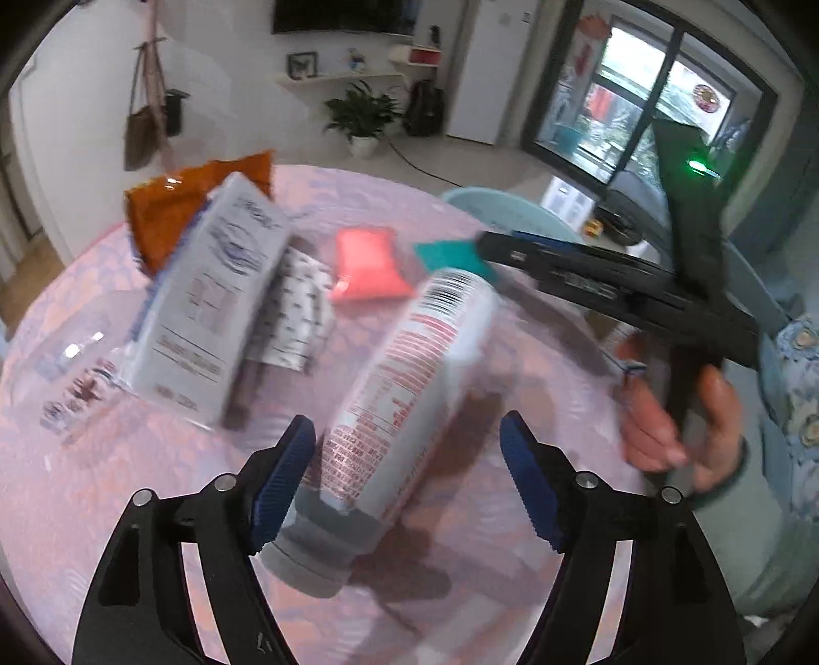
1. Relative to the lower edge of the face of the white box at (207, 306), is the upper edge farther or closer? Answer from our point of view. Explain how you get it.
Normal (right, down, forward): [0.90, -0.08, -0.44]
Result: Farther.
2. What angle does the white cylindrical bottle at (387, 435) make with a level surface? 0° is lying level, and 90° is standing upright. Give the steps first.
Ends: lower (294, 588); upper (475, 274)
Axis, upper to lower (right, down, forward): [-0.47, 0.78, -0.40]
Up: [0.17, -0.55, -0.82]
Result: 10°.
